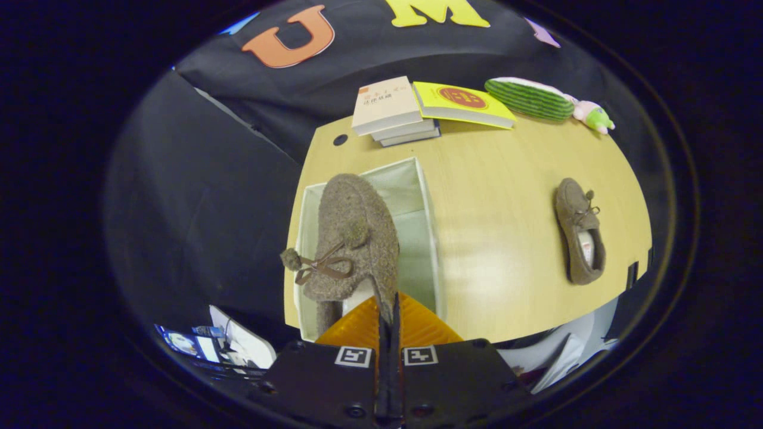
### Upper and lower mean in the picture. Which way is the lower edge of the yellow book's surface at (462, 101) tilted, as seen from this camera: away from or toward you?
Toward

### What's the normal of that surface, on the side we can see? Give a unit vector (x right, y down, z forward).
[0.00, -0.41, -0.91]

